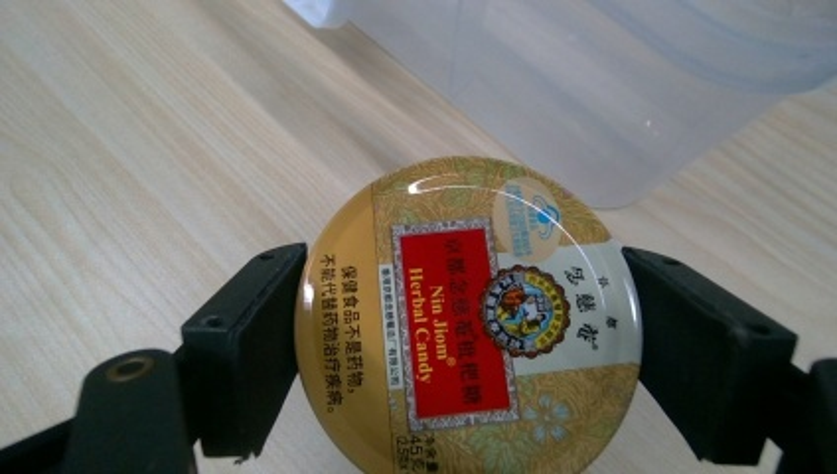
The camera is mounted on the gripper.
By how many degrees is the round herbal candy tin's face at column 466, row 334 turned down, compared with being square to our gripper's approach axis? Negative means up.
-29
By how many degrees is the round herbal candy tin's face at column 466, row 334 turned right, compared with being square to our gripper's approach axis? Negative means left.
-1
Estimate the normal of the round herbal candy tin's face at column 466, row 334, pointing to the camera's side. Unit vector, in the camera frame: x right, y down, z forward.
(0.00, -0.19, -0.98)
